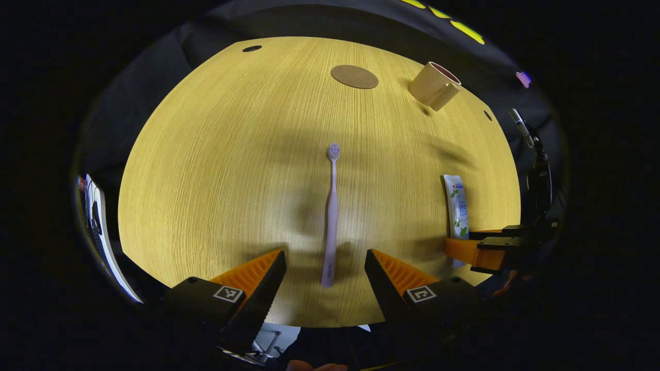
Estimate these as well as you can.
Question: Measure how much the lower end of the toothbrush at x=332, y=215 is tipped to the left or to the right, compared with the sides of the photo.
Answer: 2° left

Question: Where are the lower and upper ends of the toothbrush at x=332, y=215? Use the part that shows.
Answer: x=328, y=288 and x=334, y=143

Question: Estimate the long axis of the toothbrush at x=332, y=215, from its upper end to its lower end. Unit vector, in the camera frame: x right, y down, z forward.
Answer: x=-0.04, y=0.97, z=-0.23

